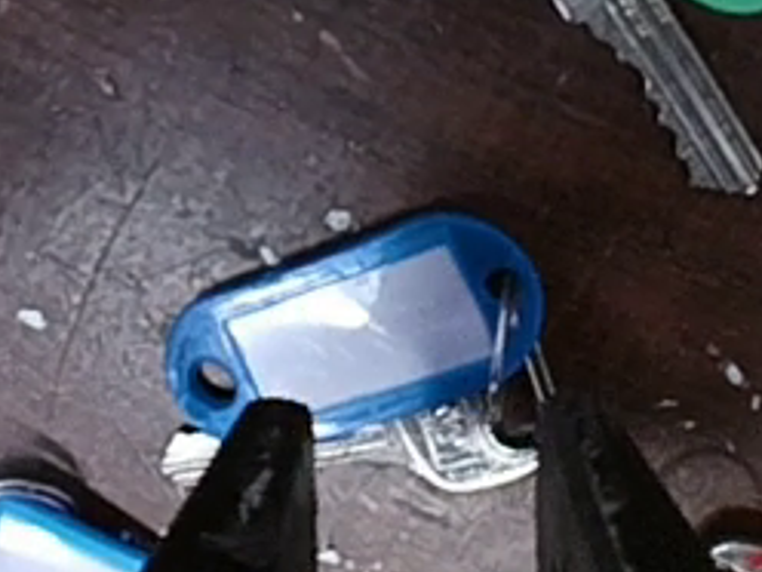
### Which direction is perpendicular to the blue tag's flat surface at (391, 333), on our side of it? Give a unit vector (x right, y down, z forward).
[-0.15, 0.35, -0.92]

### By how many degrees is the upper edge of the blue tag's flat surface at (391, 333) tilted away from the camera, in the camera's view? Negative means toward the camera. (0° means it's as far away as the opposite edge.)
-24

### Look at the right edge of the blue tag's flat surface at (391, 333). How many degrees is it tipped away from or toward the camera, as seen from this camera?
toward by 9°

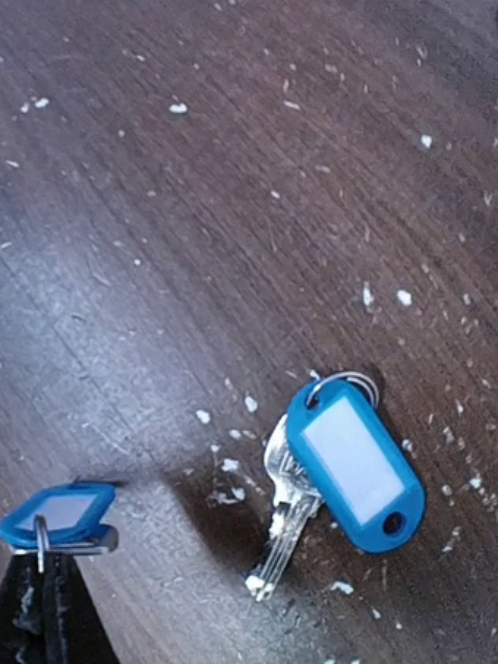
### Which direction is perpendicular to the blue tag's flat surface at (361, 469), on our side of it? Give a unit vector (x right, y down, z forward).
[0.02, -0.05, -1.00]

